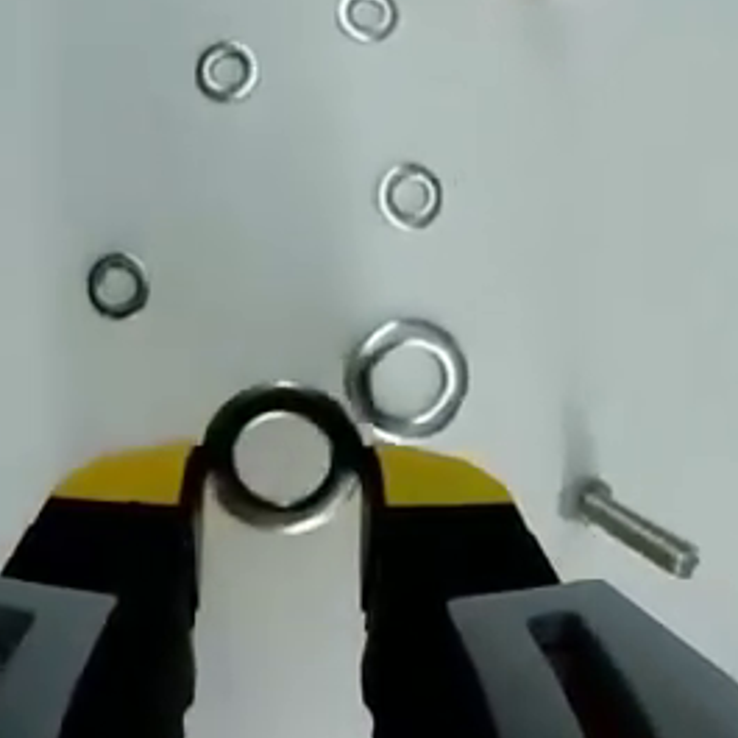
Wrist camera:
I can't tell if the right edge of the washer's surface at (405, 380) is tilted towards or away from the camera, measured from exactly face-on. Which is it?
Away.

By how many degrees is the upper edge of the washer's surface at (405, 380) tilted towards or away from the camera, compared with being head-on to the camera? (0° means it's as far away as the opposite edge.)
Towards by 8 degrees.

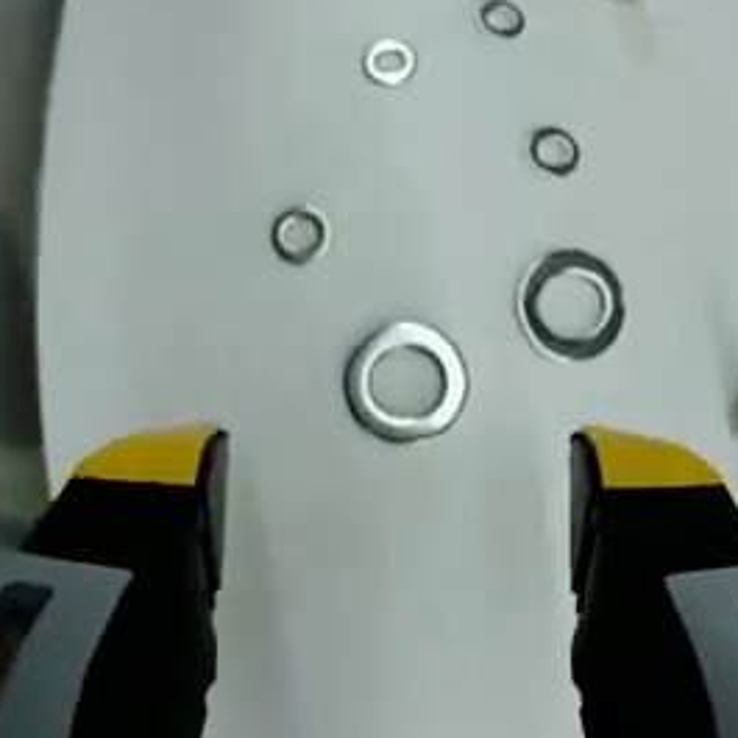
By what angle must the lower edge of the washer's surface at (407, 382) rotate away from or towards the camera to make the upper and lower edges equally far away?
Turn it away from the camera by 5 degrees.

